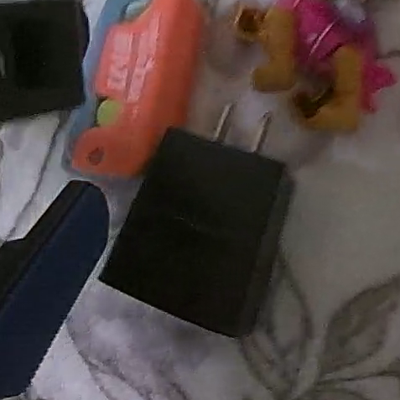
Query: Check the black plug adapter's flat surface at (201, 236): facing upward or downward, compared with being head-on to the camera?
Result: up
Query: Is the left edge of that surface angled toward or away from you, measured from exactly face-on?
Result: away
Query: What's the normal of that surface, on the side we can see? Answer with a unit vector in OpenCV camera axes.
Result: (-0.31, -0.23, -0.92)
